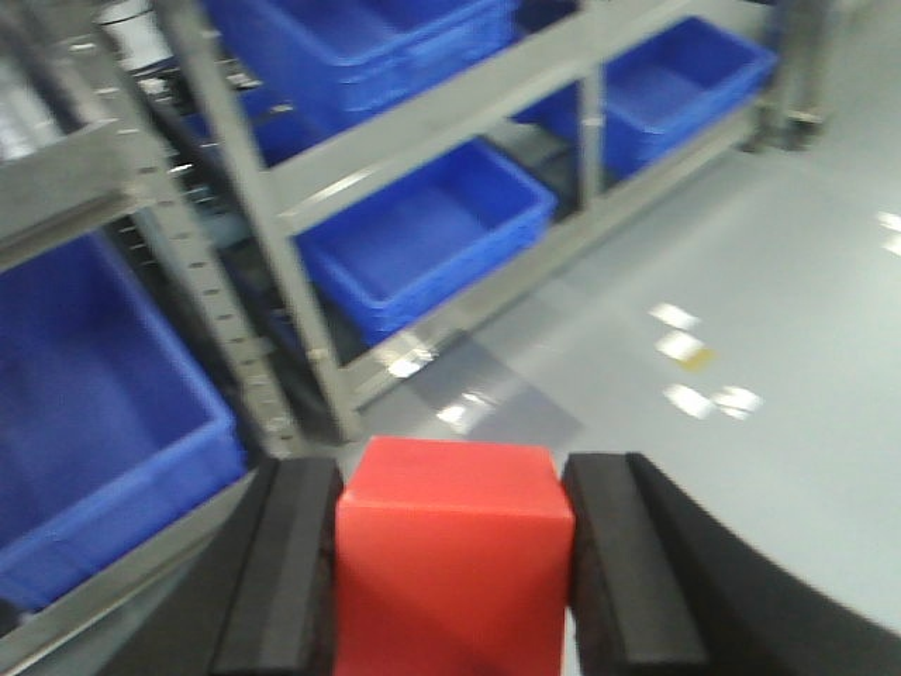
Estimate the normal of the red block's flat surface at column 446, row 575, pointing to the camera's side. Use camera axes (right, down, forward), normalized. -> (-0.05, 0.35, -0.94)
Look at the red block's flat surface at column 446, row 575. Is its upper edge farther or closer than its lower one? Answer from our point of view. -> Closer.
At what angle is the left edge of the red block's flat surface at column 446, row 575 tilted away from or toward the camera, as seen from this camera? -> 4° away.
